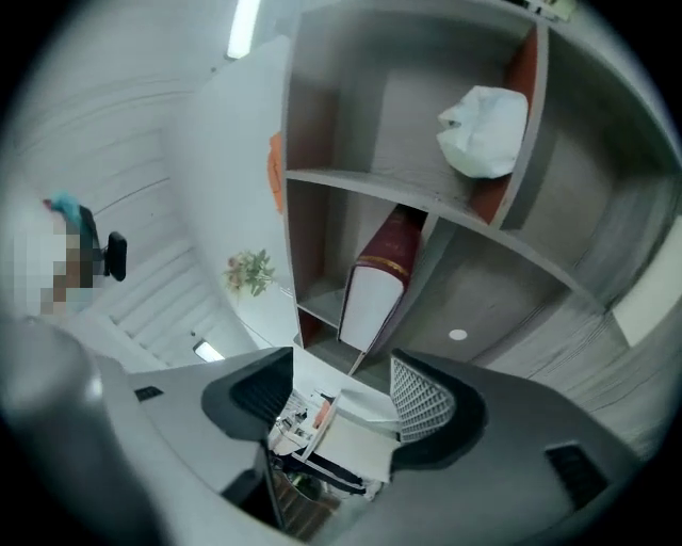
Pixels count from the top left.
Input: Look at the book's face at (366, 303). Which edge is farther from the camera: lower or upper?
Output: lower
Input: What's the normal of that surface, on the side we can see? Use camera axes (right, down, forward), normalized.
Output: x=-0.44, y=0.60, z=-0.67
